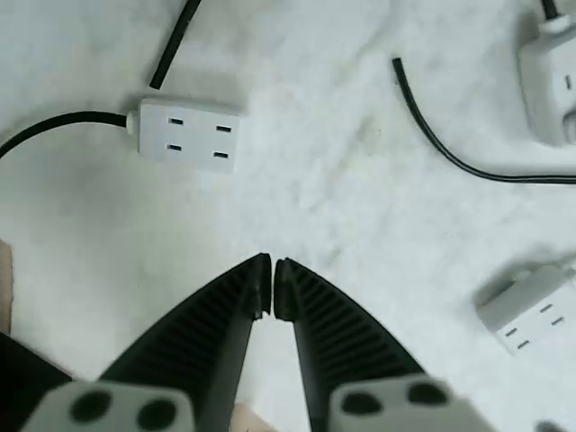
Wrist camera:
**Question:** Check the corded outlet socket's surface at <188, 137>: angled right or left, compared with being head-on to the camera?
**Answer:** Left.

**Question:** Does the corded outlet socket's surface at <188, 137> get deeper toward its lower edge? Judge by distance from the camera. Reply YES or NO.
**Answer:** YES

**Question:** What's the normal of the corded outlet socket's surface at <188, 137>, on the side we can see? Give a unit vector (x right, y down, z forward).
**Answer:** x=-0.07, y=0.36, z=-0.93

